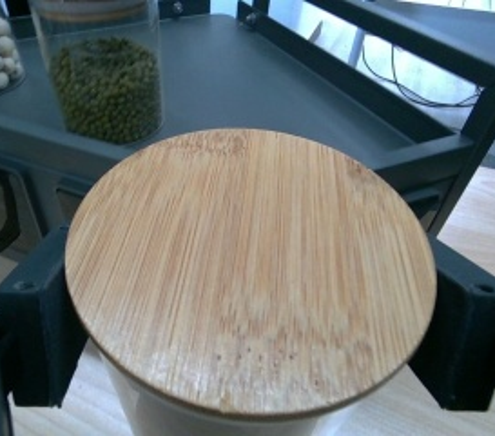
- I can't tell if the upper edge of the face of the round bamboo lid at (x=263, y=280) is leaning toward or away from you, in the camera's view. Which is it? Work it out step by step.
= Normal (right, down, forward): x=0.08, y=-0.70, z=-0.71
Result: Away from me.
